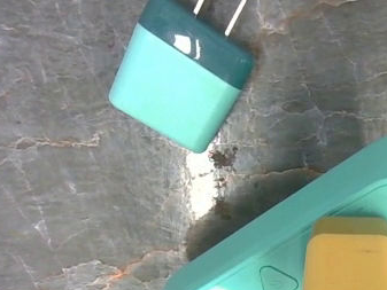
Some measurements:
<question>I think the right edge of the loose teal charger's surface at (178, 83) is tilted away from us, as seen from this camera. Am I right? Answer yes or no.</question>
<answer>no</answer>
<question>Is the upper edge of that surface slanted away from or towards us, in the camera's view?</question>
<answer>towards us</answer>
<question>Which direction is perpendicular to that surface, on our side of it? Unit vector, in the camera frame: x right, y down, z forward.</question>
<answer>[-0.16, 0.26, -0.95]</answer>
